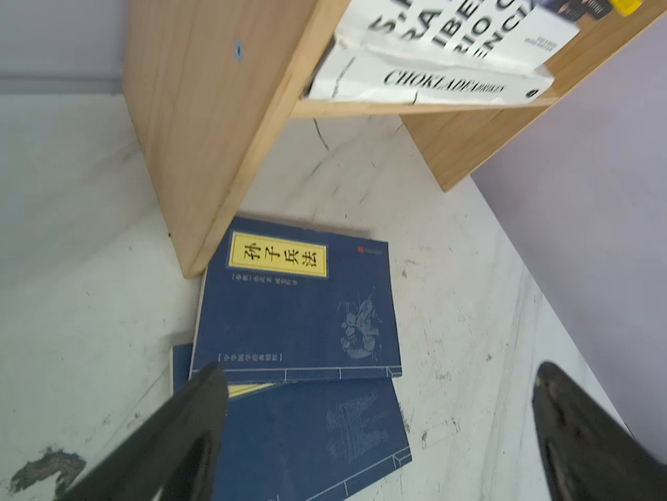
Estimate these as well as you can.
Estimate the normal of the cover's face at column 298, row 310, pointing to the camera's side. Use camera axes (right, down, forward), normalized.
x=0.43, y=-0.40, z=-0.81

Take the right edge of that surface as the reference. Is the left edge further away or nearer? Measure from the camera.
Nearer.

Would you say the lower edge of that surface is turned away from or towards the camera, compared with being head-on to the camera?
Towards the camera.

